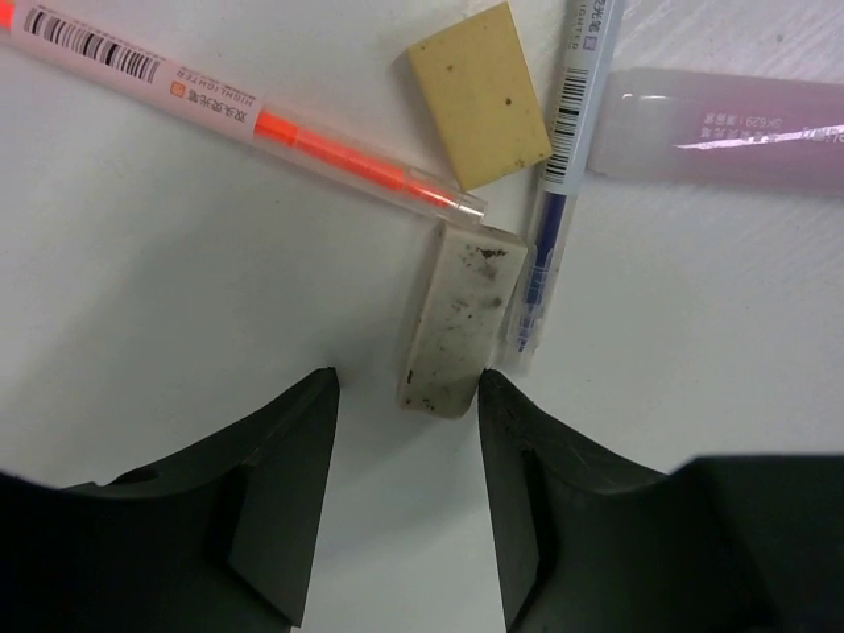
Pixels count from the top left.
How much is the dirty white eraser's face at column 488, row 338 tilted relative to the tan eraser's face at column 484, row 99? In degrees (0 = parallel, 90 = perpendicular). 6°
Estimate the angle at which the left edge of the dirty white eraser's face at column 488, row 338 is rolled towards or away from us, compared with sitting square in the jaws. towards us by 4°
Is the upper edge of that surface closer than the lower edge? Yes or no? yes
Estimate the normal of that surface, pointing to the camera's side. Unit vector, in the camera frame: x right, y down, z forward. [0.06, 0.41, -0.91]
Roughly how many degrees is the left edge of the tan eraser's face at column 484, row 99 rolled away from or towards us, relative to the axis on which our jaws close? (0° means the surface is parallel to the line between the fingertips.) 0°
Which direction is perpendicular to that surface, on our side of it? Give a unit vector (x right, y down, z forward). [-0.01, 0.49, -0.87]
